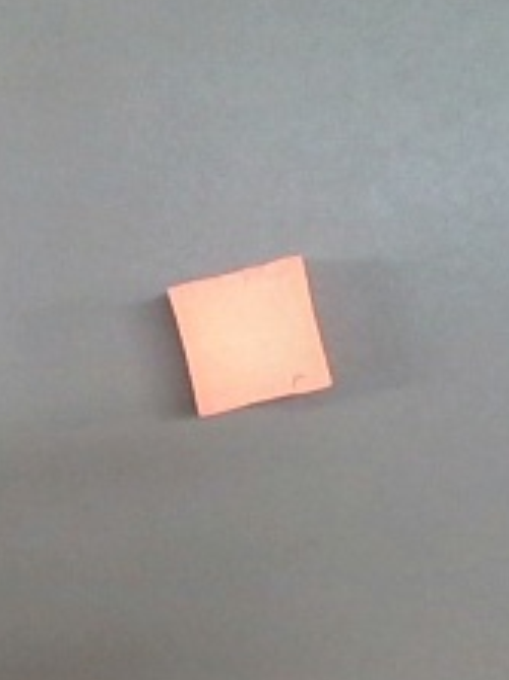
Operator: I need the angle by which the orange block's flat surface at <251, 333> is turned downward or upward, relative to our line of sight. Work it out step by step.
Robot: Normal (right, down, forward): [-0.01, -0.03, -1.00]
Result: up by 2°
